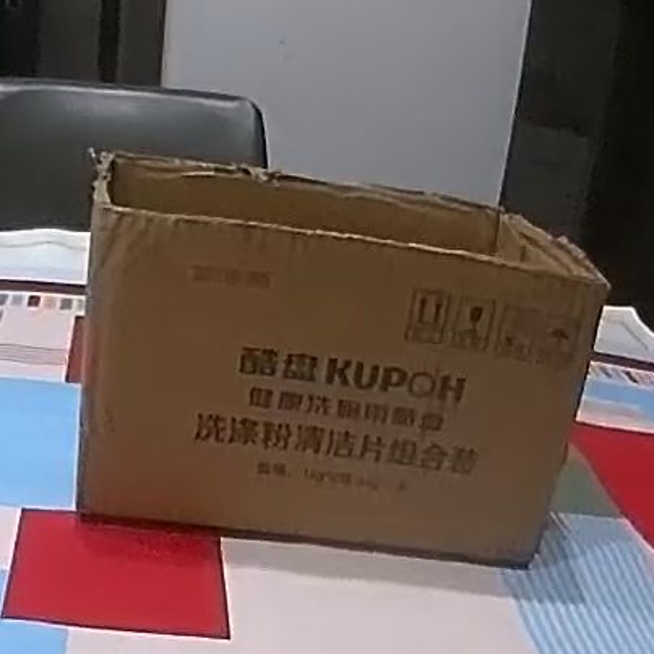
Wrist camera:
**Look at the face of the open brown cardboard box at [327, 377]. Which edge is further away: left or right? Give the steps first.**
Normal (right, down, forward): [0.14, 0.34, -0.93]
Result: Right

